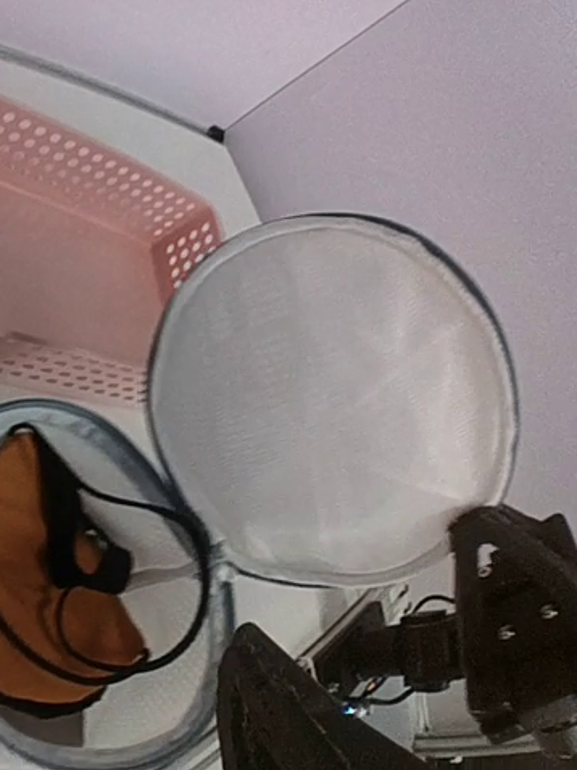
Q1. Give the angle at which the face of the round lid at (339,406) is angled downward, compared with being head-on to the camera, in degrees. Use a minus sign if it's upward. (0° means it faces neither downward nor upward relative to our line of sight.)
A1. 20

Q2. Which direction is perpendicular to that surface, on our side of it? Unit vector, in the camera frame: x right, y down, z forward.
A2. x=-0.20, y=0.30, z=-0.93

